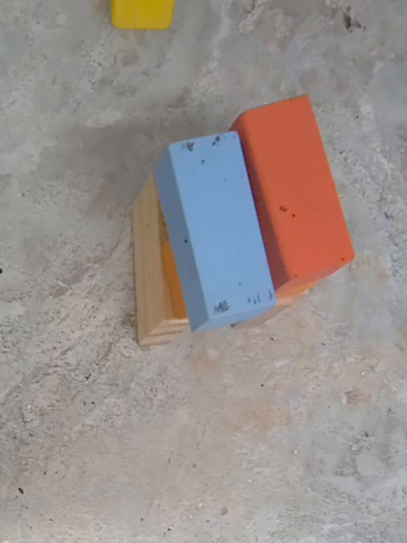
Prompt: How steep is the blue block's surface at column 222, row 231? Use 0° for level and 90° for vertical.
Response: 0 degrees

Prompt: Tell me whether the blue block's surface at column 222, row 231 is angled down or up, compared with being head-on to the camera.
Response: Up

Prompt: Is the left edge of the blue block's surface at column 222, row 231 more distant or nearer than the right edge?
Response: Nearer

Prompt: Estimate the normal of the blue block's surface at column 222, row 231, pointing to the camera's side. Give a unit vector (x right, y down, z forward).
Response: x=0.43, y=-0.38, z=-0.82

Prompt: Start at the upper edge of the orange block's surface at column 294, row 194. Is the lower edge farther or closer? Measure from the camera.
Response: Closer

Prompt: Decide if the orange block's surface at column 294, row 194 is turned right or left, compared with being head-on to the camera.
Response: Right

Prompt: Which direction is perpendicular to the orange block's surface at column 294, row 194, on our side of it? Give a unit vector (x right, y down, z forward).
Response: x=0.43, y=-0.38, z=-0.82

